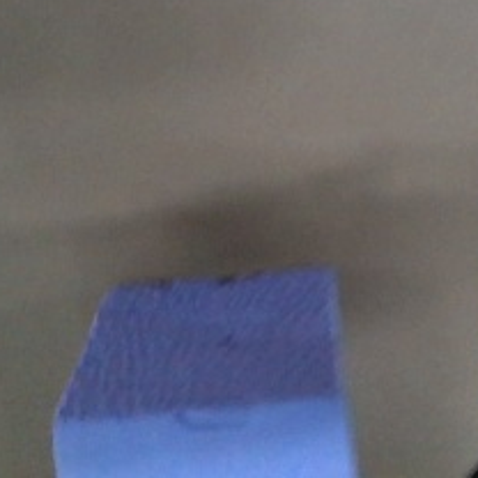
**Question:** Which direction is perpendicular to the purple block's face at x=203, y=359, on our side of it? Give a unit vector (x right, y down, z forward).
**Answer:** (-0.08, -0.95, -0.30)

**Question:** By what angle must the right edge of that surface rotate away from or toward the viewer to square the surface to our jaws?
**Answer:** Turn it 4 degrees away from the viewer

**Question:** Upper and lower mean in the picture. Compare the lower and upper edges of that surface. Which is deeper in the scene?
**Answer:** The upper edge

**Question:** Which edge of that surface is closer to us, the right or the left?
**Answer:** The right edge

